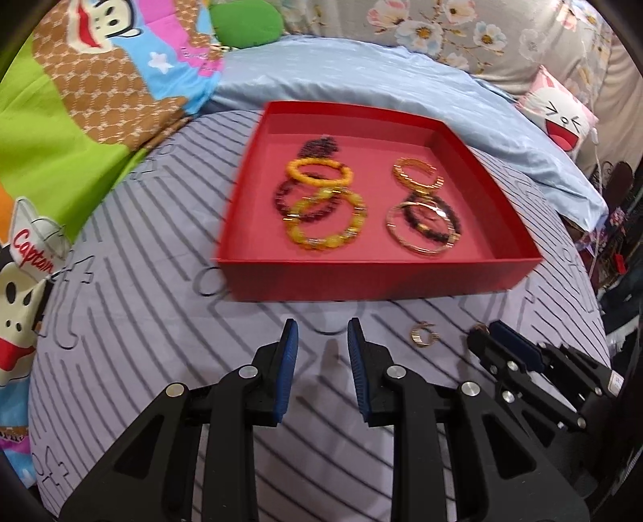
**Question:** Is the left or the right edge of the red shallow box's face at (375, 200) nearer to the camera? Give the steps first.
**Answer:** Normal (right, down, forward): (0.08, -0.56, -0.83)
Result: the left edge

